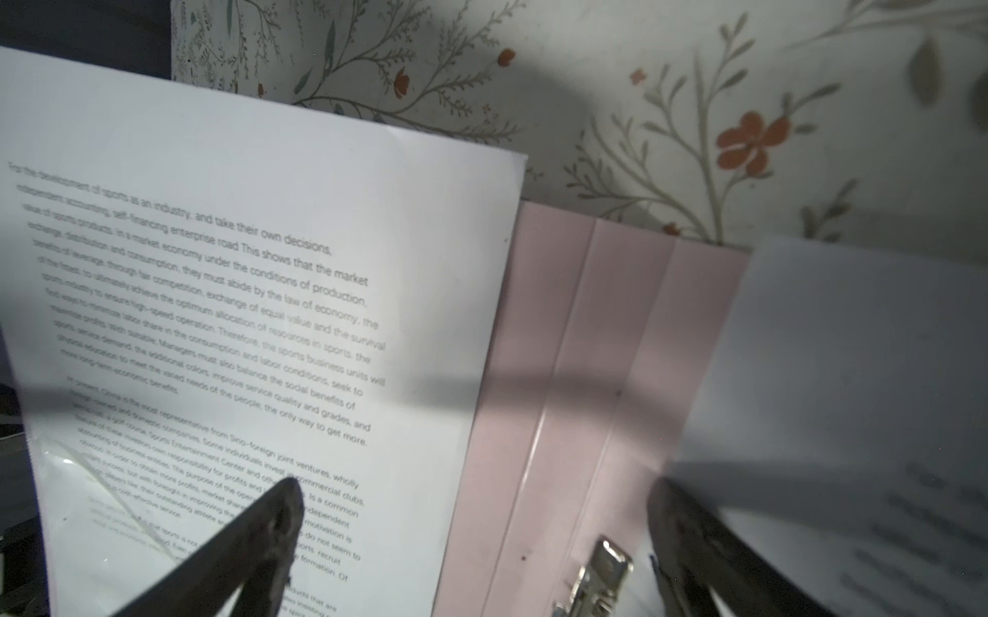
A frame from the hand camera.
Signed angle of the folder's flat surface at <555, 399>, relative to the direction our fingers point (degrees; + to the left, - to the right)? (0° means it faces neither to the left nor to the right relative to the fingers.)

14

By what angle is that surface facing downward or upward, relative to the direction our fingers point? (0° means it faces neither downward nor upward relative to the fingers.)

Upward by 14 deg.

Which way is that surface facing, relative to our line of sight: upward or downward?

Downward.

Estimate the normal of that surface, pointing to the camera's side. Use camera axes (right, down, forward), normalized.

(-0.19, 0.23, -0.95)

